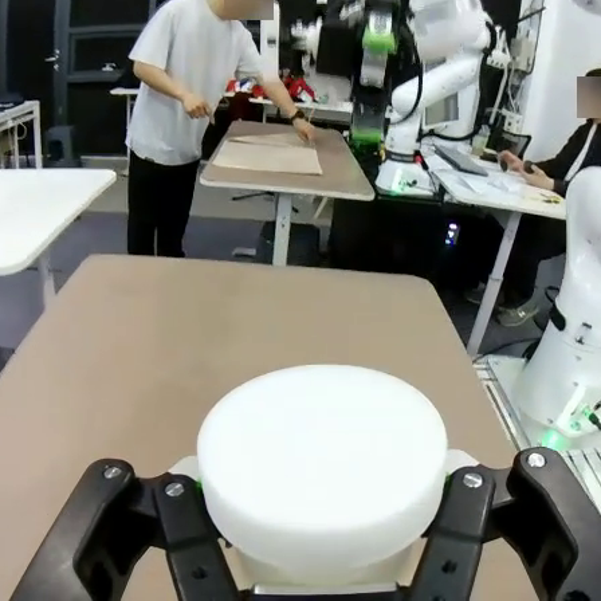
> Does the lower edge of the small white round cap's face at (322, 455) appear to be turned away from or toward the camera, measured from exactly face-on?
toward the camera
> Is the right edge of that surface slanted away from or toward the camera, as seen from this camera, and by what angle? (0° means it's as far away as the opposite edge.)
2 degrees toward the camera
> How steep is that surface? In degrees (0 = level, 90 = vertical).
8 degrees
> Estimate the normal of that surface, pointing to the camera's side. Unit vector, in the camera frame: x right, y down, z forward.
x=-0.04, y=-0.86, z=-0.51
